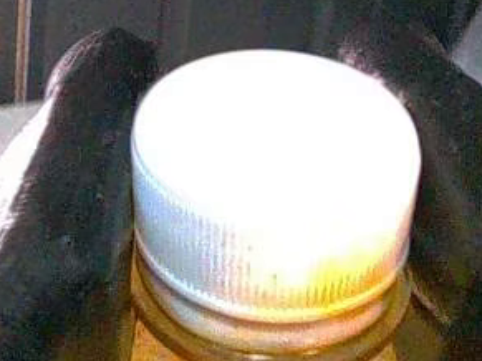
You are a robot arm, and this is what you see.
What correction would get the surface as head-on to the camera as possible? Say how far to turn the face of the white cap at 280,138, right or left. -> turn it left by 4 degrees
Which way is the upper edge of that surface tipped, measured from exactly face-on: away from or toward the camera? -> away from the camera
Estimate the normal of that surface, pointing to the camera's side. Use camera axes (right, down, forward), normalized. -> [0.01, -0.73, -0.68]
